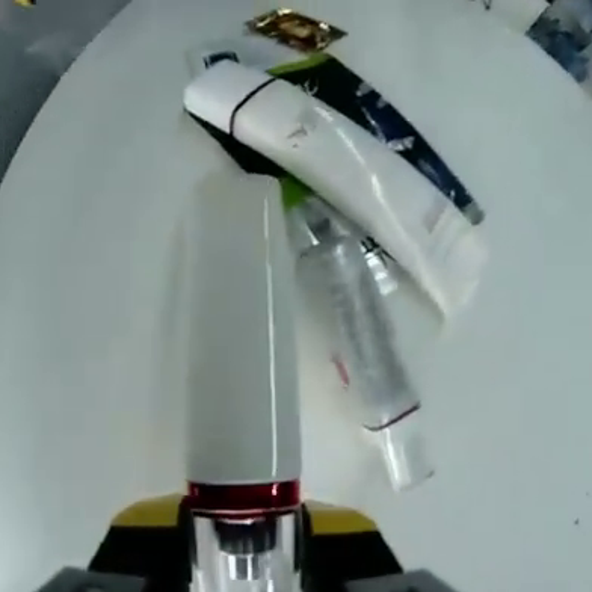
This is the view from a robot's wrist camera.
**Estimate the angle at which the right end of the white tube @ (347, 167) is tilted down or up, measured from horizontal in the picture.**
36° down

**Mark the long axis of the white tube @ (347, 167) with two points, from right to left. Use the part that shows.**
(478, 289) and (190, 81)

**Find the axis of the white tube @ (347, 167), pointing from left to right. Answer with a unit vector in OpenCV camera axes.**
x=0.81, y=0.57, z=0.14

